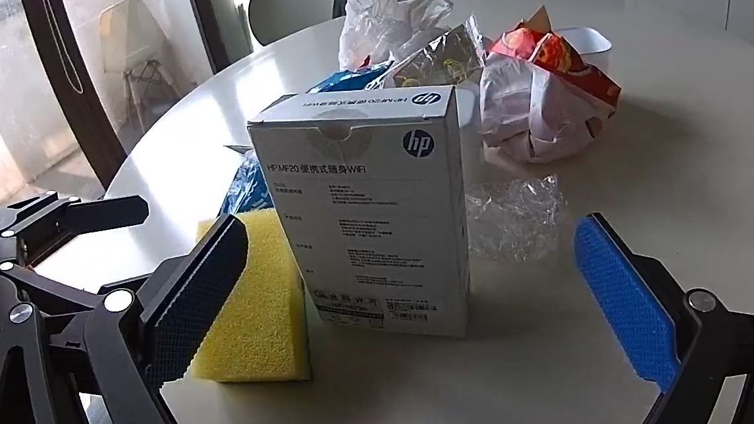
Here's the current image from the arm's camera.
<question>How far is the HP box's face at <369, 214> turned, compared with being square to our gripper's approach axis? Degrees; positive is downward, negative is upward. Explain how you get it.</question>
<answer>Normal (right, down, forward): x=-0.26, y=0.61, z=-0.75
Fingers: x=0.07, y=-0.50, z=0.86
Result: 9</answer>
